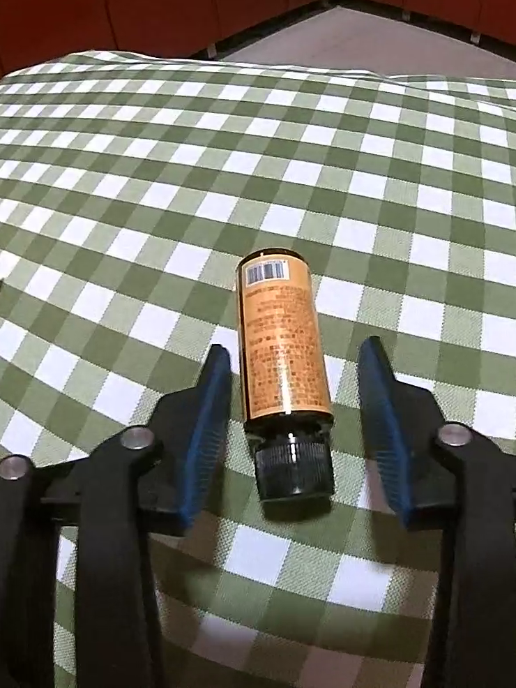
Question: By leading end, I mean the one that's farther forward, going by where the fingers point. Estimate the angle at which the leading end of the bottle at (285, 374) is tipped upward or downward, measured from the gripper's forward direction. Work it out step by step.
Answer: Ends: upper (275, 248); lower (296, 499)
Axis, lower to upper (right, down, forward): [-0.04, -0.91, 0.41]
Fingers: [0.08, -0.46, 0.89]
Result: 39° upward

